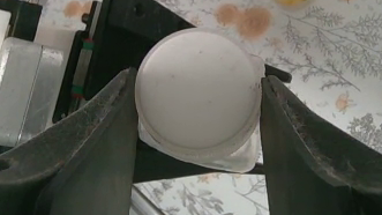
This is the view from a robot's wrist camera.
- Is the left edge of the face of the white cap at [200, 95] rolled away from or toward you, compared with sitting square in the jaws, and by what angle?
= away by 3°
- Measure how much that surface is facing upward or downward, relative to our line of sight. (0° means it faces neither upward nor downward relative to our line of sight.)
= down by 5°
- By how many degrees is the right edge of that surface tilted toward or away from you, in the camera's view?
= toward by 4°
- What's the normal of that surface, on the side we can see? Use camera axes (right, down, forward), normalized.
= (-0.09, 0.11, -0.99)
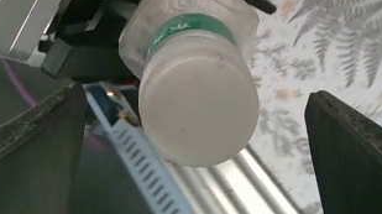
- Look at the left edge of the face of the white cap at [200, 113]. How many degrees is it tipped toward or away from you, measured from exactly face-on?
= toward by 3°
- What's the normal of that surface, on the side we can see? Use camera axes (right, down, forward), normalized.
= (0.03, 0.30, -0.95)
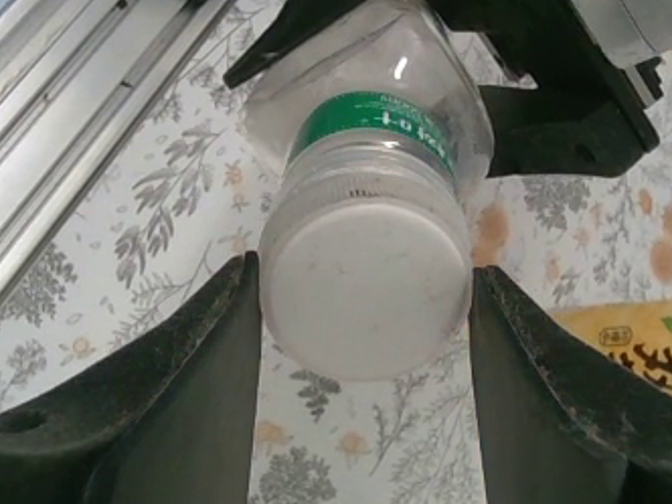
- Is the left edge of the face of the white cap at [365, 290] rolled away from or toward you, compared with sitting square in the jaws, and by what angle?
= toward by 2°
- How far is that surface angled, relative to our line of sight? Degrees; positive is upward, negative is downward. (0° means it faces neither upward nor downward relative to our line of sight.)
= -30
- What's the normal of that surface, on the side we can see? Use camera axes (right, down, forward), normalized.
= (-0.02, 0.45, -0.89)
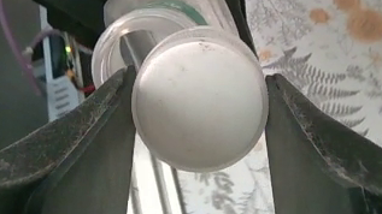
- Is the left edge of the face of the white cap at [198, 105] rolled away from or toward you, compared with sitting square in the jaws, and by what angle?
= away by 3°
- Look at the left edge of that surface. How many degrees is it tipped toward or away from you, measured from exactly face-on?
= away by 4°
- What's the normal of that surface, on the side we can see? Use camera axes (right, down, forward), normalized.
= (-0.09, 0.30, -0.95)
